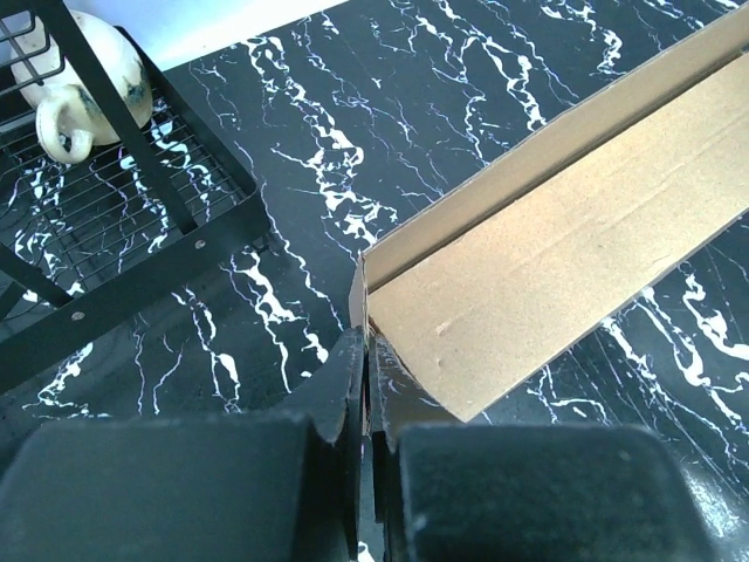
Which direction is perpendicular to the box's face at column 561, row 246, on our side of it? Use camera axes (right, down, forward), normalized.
(0.01, -0.33, -0.95)
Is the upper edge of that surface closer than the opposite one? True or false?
False.
